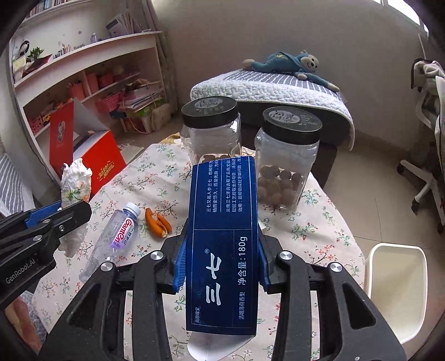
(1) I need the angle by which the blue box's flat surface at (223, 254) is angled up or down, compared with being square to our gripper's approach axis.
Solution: up by 39 degrees
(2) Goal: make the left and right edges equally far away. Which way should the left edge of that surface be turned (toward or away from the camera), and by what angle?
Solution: turn it toward the camera by 11 degrees
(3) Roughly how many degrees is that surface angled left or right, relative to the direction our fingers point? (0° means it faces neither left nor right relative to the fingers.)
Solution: left by 15 degrees
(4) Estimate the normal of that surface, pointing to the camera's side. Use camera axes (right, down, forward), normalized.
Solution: (-0.20, -0.40, -0.89)
